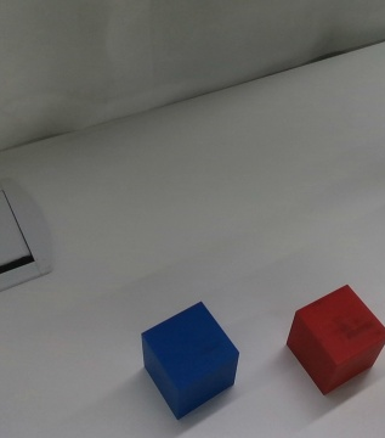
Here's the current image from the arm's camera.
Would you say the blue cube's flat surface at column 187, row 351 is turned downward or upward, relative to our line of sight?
Up.

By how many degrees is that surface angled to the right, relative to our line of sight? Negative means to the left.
0

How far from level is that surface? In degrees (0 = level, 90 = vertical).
5 degrees.

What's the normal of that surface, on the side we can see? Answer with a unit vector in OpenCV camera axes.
x=0.02, y=-0.58, z=-0.82

